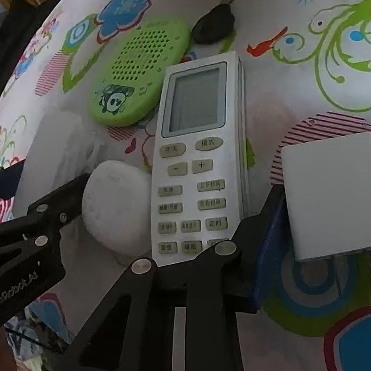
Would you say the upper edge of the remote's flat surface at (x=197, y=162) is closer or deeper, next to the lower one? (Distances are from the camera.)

deeper

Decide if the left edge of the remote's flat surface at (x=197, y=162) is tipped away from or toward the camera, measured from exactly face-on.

away

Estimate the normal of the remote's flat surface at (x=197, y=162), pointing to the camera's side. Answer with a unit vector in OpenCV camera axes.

[-0.47, -0.30, -0.83]

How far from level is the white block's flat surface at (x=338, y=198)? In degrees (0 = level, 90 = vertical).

3°

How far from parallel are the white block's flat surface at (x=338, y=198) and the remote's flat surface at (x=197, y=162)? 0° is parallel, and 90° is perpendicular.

3°

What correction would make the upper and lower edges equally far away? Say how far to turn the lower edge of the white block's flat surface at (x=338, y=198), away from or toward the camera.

turn it 17° away from the camera

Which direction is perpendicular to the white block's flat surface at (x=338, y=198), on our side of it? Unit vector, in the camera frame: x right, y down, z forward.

[-0.48, -0.34, -0.81]

